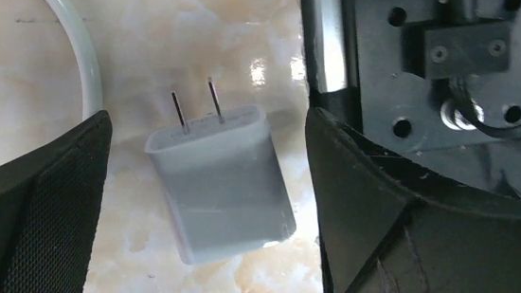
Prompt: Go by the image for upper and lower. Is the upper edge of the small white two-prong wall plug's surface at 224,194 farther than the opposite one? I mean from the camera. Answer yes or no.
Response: no

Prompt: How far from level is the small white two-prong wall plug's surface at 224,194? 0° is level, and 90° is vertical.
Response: 2°

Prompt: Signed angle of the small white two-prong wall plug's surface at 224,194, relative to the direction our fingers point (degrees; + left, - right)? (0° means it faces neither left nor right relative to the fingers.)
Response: -1

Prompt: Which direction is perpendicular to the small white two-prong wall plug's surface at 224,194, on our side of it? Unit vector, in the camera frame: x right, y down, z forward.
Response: [0.13, 0.37, -0.92]

